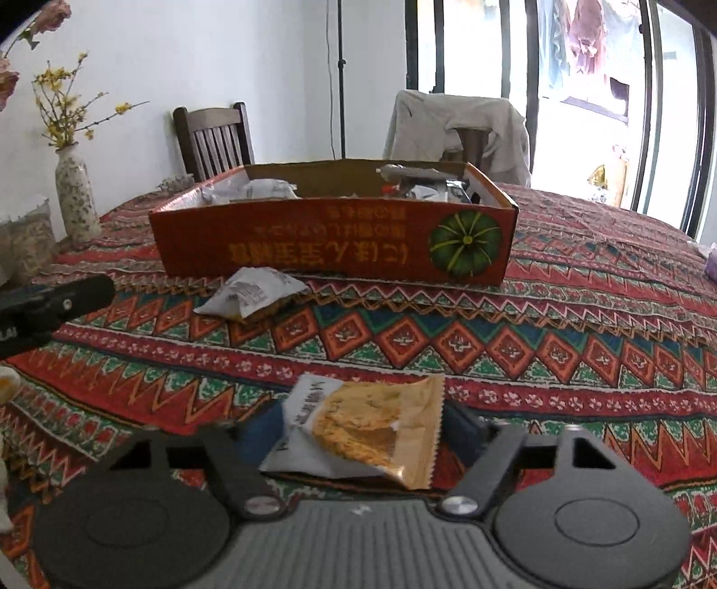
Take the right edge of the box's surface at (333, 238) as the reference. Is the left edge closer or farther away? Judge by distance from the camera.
farther away
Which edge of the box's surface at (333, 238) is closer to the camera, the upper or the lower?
upper
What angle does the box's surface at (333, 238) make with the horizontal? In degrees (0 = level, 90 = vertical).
86 degrees
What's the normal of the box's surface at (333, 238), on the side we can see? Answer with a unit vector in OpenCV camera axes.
x=-0.12, y=0.56, z=-0.82
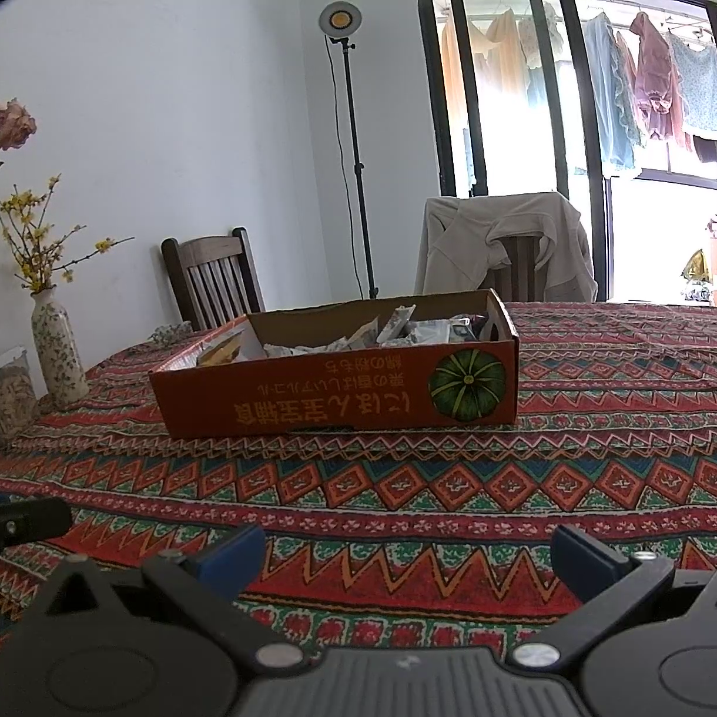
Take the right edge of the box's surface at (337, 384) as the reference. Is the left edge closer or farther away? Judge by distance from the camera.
farther away
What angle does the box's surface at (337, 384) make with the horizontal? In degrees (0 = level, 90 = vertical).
87 degrees
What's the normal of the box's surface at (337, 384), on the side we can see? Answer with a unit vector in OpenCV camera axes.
x=-0.19, y=0.37, z=-0.91
